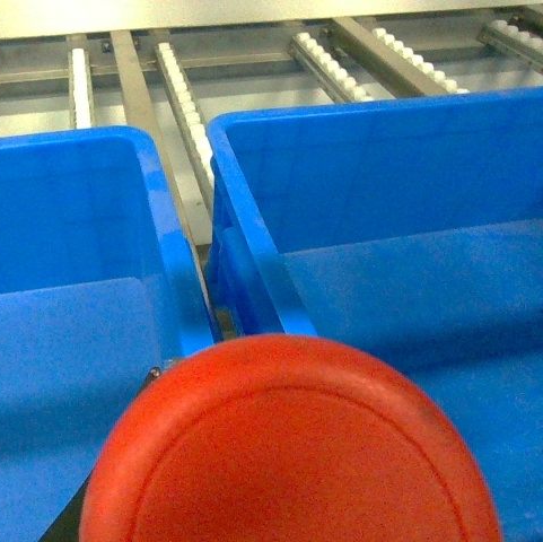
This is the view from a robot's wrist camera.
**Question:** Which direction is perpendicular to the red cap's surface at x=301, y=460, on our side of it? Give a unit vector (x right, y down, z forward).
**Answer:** (0.20, -0.32, -0.92)

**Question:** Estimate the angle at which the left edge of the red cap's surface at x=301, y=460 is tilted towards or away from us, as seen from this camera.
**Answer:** Towards by 15 deg

